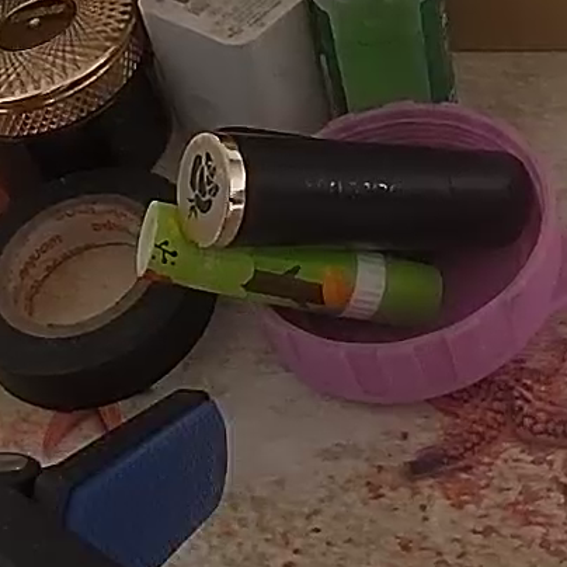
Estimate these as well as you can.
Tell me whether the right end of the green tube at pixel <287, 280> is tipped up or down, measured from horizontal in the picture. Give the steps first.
Ends: right <443, 302>; left <133, 255>
Result: Down
